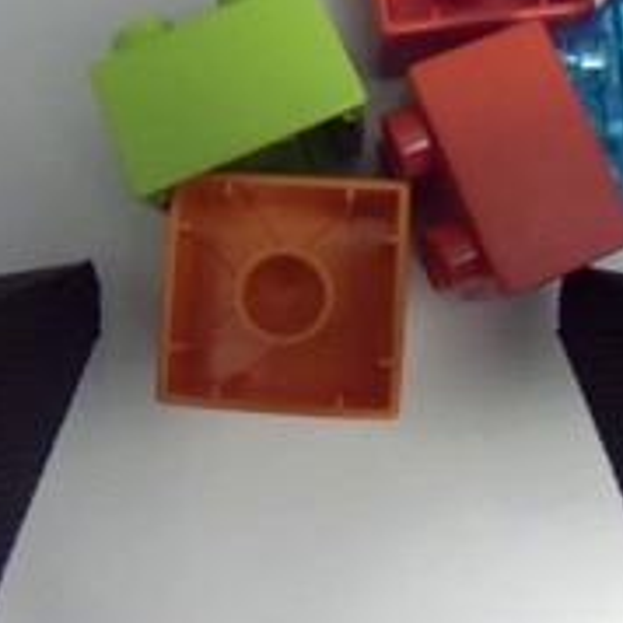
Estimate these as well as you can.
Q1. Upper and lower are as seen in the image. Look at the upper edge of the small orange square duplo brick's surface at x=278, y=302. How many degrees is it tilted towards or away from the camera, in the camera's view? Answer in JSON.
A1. {"direction": "towards", "degrees": 2}

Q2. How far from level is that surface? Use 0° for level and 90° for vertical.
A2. 5 deg

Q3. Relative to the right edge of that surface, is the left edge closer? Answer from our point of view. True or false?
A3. false

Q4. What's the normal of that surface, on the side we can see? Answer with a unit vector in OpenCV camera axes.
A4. (-0.13, 0.04, -0.99)

